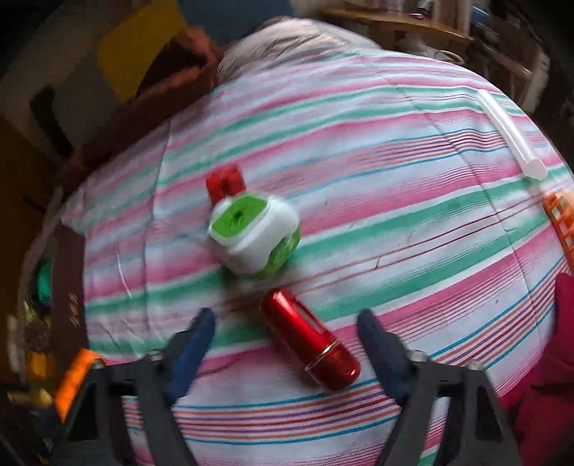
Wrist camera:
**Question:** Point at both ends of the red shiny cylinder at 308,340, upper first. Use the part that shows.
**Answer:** 269,292 and 348,387

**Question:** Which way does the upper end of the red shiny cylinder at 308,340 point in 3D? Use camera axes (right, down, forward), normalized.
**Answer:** x=-0.59, y=-0.61, z=0.52

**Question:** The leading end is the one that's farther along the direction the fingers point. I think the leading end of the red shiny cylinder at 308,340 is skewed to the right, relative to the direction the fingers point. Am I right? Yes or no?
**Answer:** No

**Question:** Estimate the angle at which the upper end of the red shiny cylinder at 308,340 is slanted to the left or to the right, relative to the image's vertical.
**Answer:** 40 degrees to the left

